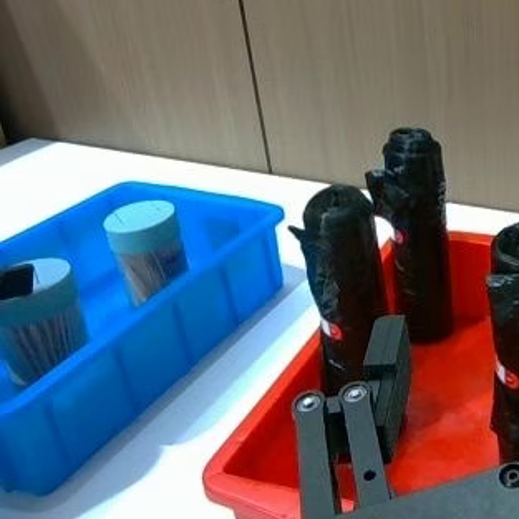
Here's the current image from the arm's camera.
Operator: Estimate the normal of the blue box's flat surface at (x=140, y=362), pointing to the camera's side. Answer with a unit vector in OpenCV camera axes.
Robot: x=0.80, y=0.26, z=-0.55
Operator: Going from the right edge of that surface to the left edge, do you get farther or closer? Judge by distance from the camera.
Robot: Closer.
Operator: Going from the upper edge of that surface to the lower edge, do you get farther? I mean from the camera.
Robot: Yes.
